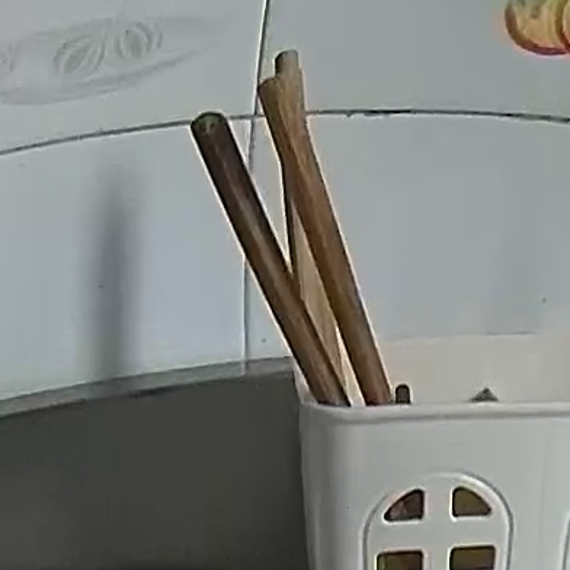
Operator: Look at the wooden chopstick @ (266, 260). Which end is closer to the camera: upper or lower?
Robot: the upper end
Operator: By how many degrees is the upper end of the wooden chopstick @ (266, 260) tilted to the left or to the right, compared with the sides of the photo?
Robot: to the left by 24°
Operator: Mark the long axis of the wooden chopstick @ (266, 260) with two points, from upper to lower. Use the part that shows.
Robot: (203, 113) and (335, 407)
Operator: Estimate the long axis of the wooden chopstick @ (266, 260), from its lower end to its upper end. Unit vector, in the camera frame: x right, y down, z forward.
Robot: [-0.38, -0.78, -0.50]
